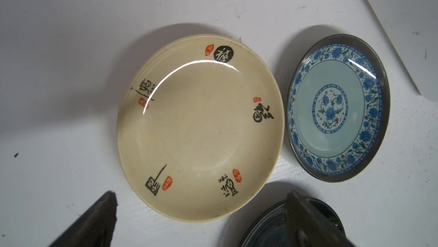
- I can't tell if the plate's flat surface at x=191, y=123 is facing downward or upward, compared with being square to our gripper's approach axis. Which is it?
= up
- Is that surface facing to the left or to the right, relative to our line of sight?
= right
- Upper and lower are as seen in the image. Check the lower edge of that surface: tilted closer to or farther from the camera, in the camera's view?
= farther
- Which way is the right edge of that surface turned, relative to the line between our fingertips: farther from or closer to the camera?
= farther
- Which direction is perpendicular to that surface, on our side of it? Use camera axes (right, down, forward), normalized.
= (0.38, 0.20, -0.90)
